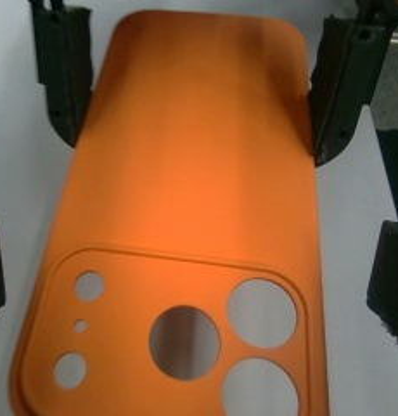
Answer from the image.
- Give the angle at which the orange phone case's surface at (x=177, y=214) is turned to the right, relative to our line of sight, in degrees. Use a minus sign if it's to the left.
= 5
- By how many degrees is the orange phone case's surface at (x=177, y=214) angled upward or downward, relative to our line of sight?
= 30 deg up
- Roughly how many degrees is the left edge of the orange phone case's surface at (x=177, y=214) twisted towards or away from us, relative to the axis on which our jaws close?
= 1 deg towards
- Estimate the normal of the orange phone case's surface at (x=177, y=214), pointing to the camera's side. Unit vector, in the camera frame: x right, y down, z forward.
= (0.13, -0.51, -0.85)
